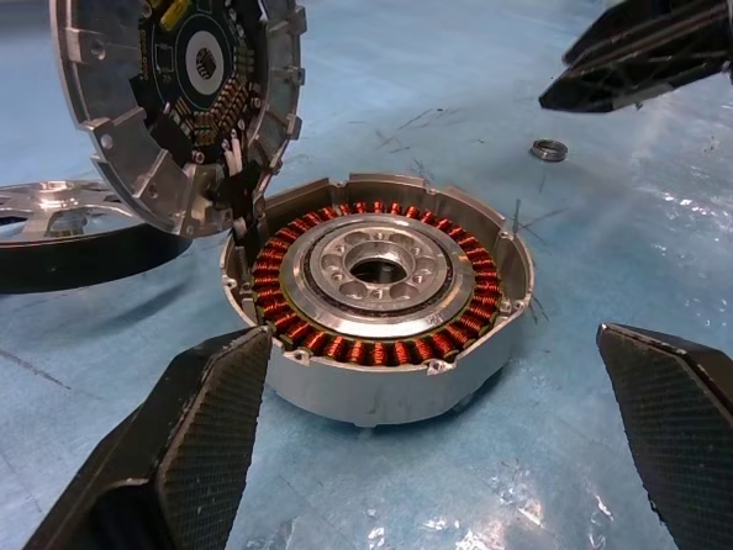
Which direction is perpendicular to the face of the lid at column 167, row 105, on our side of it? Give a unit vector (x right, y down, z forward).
[0.87, 0.27, -0.42]

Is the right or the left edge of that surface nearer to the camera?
left

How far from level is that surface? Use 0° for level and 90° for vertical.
85°

